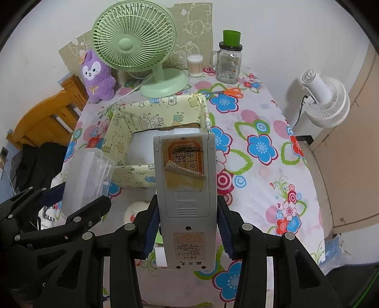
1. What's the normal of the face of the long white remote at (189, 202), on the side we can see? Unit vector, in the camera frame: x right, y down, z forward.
(-0.07, 0.01, -1.00)
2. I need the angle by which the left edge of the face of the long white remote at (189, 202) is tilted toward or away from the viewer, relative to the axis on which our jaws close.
4 deg away from the viewer
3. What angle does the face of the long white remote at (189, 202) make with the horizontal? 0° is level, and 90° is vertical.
30 deg
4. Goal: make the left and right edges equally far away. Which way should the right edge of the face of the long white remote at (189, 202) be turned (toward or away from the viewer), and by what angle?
turn it 4 deg away from the viewer
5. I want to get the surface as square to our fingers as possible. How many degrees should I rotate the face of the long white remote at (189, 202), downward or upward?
turn it 11 deg downward
